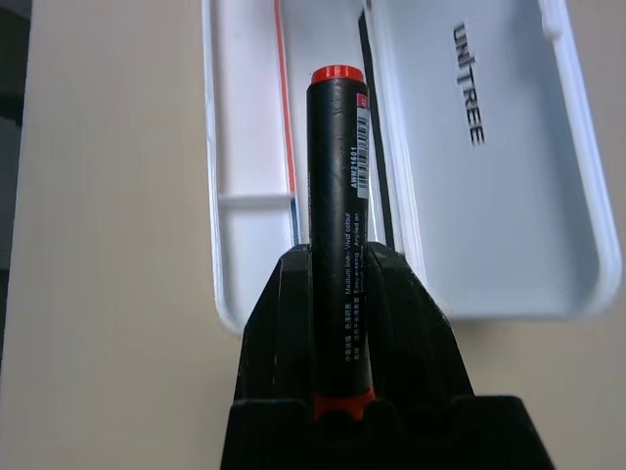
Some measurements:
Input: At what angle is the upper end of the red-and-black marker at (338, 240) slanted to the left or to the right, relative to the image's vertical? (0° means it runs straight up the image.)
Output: 1° left
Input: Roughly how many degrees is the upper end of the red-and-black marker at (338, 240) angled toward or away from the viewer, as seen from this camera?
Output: 3° away
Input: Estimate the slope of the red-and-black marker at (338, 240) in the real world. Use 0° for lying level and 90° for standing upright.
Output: 6°
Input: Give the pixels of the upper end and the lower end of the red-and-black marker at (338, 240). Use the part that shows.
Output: (335, 65) and (341, 418)
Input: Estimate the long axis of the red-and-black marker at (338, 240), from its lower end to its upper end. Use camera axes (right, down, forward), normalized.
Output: (-0.01, -1.00, 0.06)
